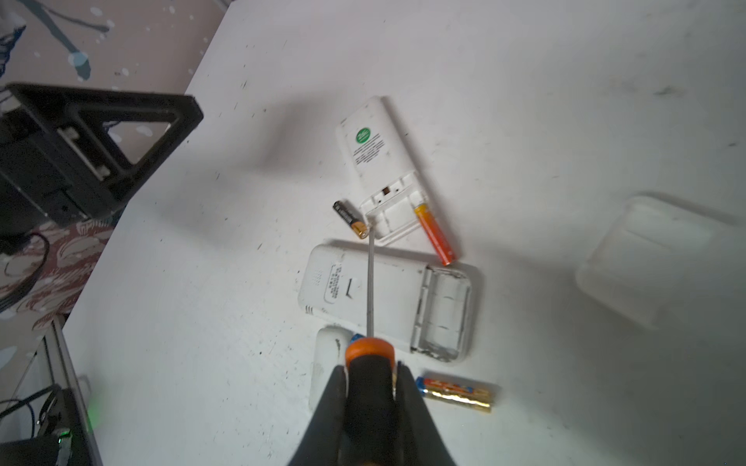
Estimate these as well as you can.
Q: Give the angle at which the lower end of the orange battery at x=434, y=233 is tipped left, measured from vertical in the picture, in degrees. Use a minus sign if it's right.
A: -29
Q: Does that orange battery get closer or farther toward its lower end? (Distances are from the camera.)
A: Closer
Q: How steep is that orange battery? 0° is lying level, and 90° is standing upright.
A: 14°
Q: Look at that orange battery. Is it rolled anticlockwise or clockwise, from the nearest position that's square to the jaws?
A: Anticlockwise
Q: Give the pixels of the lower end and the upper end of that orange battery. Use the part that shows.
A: x=451, y=263 and x=418, y=205
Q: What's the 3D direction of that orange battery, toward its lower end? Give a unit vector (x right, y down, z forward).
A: [0.44, 0.86, -0.26]
